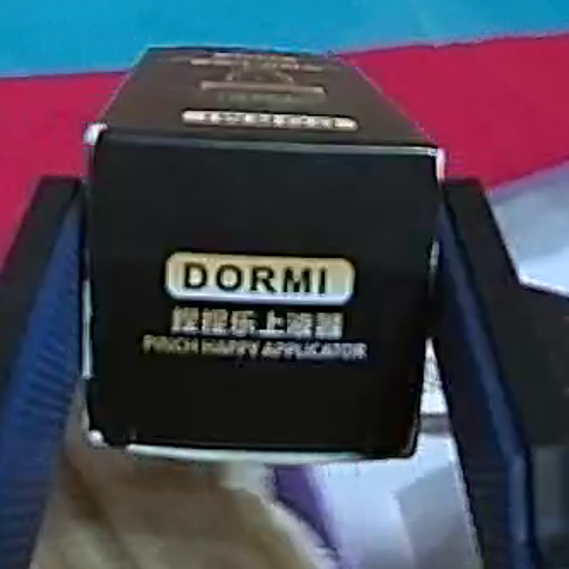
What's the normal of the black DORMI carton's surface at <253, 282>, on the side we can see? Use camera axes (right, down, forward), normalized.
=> [0.03, 0.33, -0.94]
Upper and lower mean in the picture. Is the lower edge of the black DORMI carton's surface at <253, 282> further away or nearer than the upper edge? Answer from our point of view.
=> further away
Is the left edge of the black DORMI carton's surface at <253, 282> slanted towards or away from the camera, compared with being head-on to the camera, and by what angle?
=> 0°
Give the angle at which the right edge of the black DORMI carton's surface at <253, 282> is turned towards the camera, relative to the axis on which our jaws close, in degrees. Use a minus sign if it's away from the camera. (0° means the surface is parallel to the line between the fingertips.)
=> 0
